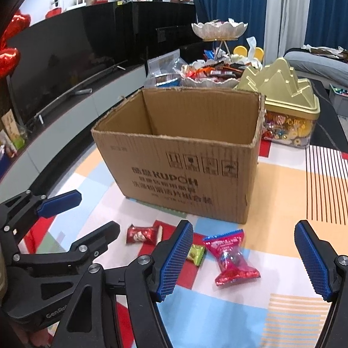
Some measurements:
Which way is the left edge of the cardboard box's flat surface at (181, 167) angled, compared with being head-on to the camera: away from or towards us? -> away
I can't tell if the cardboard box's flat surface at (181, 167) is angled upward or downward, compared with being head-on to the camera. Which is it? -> down
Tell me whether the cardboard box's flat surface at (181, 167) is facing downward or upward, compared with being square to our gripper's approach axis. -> down
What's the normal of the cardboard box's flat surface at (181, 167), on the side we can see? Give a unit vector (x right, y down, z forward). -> x=-0.41, y=0.71, z=-0.57
